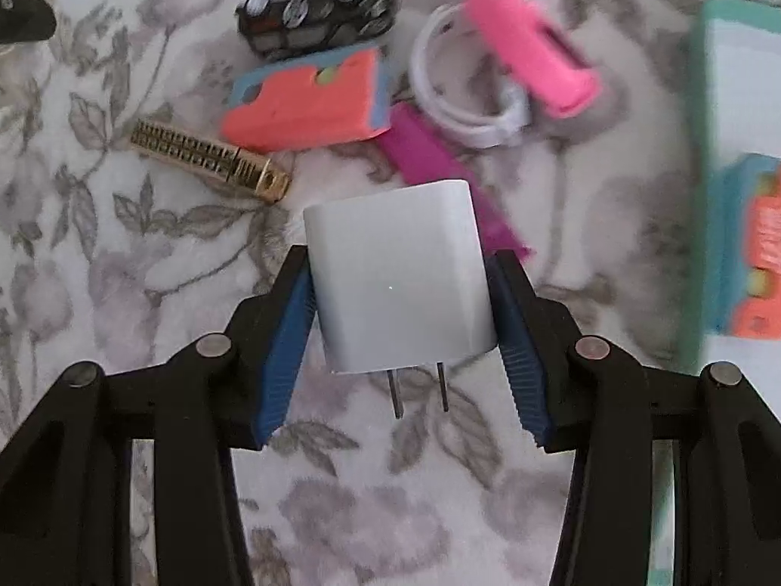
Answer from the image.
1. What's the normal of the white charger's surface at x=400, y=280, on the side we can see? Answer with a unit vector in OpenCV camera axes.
(-0.08, 0.12, -0.99)
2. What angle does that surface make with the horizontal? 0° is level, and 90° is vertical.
11 deg
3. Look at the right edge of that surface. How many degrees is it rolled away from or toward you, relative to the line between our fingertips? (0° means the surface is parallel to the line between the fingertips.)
4 deg toward
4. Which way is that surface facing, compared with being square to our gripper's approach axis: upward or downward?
up
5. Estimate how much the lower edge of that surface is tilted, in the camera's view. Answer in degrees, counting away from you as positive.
5
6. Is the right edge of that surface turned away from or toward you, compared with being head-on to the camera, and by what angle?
3 deg toward
